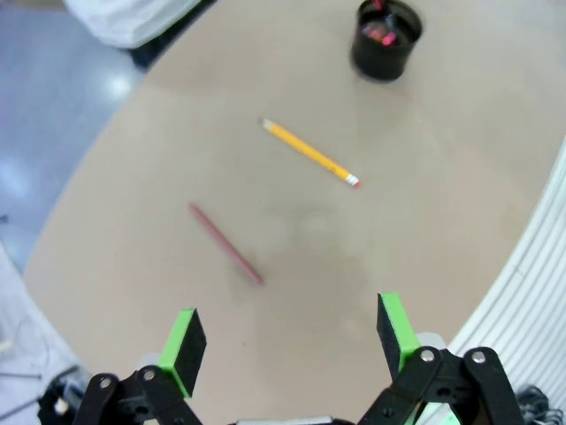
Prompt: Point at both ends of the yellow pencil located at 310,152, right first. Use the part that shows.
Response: 359,185 and 260,120

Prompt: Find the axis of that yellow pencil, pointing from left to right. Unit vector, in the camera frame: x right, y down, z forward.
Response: (0.81, 0.57, -0.14)

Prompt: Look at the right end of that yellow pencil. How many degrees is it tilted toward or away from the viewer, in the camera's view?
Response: Toward the viewer by 10 degrees

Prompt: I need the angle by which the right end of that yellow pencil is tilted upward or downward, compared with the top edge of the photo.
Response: Downward by 33 degrees

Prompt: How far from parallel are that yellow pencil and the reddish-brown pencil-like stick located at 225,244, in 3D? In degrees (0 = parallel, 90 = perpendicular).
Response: 11 degrees

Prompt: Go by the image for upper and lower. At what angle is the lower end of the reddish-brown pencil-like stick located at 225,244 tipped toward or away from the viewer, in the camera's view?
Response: Toward the viewer by 11 degrees

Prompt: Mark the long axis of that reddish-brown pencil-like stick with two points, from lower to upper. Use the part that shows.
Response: 262,284 and 189,203

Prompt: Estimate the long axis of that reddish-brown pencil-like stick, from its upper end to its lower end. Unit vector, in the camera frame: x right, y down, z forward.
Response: (0.69, 0.71, -0.14)

